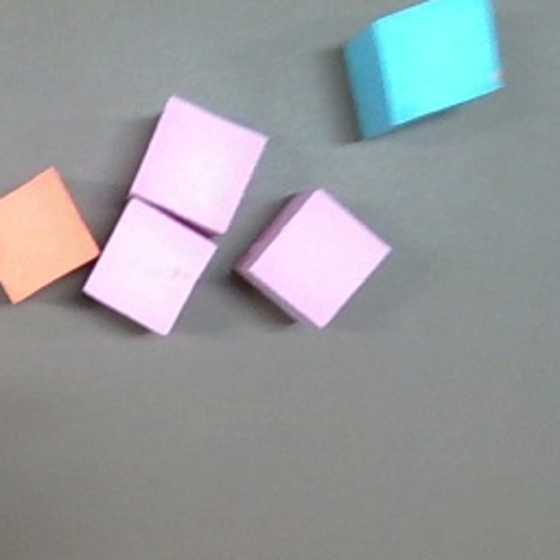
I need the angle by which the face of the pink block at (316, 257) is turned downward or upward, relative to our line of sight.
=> 1° down
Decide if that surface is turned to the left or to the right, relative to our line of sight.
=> Right
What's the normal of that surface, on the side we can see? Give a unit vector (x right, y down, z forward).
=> (0.18, 0.04, -0.98)
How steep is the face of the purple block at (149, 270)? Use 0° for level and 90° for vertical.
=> 1°
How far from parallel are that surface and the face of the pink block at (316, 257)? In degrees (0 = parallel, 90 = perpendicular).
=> 3°
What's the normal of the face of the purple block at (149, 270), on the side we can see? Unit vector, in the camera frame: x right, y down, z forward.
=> (0.24, 0.02, -0.97)
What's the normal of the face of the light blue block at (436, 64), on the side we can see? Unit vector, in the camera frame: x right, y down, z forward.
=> (0.18, 0.04, -0.98)
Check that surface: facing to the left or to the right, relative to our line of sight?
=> Right
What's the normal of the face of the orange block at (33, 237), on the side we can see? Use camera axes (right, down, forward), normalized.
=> (0.25, 0.03, -0.97)
